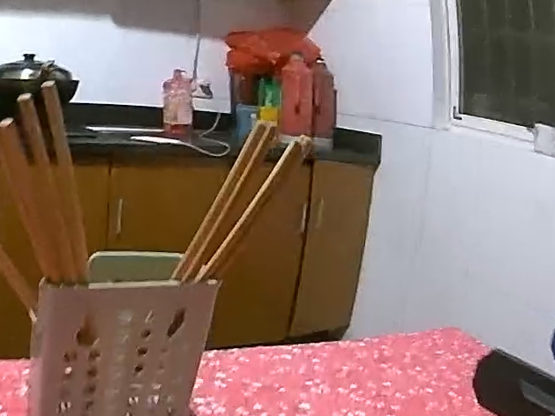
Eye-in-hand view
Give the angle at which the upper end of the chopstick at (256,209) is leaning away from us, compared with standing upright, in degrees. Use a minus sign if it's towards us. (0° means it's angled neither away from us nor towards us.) -3
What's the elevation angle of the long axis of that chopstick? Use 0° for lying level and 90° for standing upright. 63°
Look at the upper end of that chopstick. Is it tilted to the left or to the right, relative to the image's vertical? right
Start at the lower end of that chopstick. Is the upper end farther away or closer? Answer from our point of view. closer
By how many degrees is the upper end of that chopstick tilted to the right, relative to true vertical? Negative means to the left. 27
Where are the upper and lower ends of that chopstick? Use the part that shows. (304,134) and (204,282)
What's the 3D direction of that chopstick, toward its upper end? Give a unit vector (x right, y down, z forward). (0.59, -0.79, -0.16)
